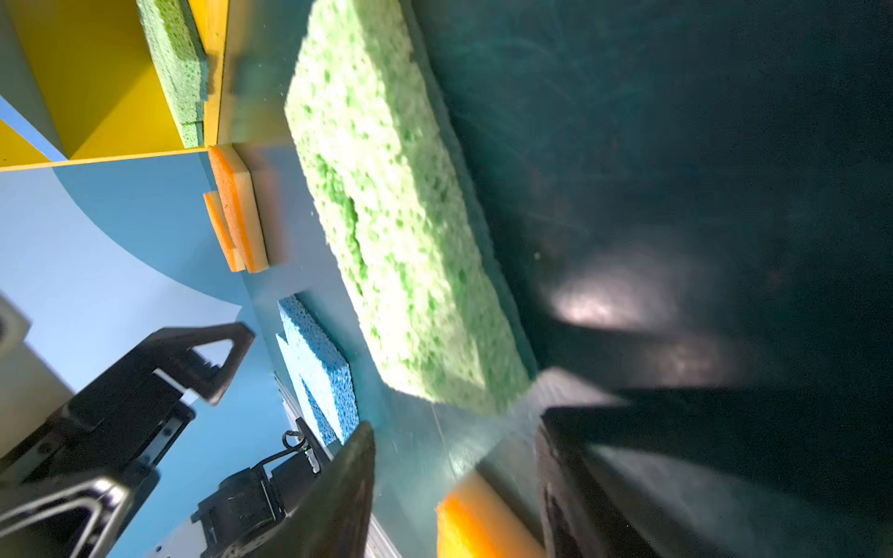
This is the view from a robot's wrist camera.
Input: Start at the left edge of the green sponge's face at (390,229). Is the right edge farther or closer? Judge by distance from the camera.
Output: Closer.
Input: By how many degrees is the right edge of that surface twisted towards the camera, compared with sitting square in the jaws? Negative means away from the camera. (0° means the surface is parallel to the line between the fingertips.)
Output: 48
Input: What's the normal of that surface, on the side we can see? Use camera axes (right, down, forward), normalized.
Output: (-0.74, 0.33, -0.59)
